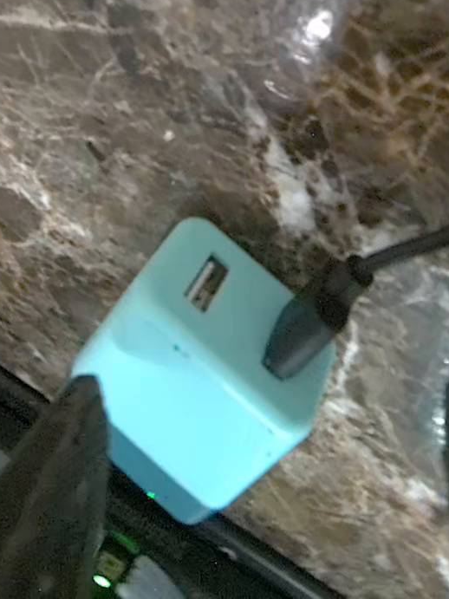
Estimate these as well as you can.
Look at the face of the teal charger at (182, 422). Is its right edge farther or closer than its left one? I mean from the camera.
Closer.
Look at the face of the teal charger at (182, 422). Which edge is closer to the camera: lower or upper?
The upper edge.
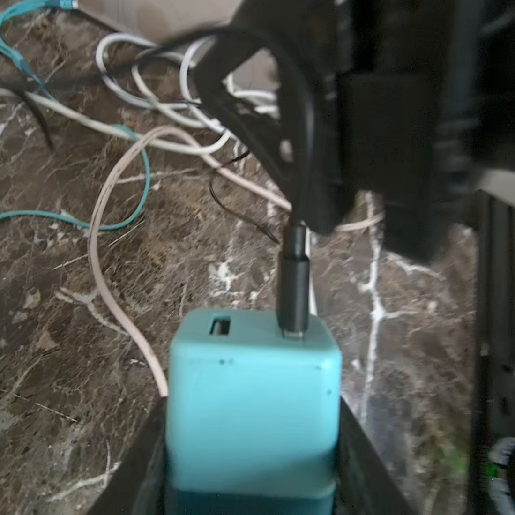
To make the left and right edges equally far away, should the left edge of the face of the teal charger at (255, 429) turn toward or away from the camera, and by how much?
Turn it 1° away from the camera.
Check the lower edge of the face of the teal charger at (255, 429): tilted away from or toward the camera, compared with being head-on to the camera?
Away from the camera.
